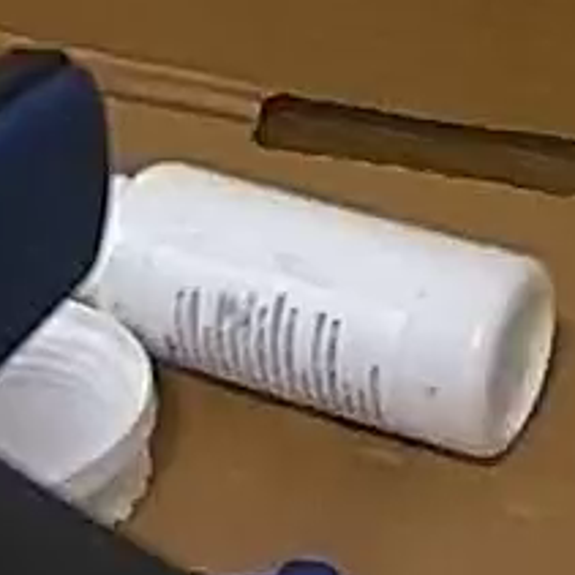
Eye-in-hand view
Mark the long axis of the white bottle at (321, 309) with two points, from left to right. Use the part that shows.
(102, 224) and (542, 388)
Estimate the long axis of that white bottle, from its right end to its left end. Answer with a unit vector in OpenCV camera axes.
(-0.86, -0.32, 0.39)
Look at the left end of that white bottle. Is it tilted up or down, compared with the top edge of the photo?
Up
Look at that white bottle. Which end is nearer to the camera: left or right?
Right
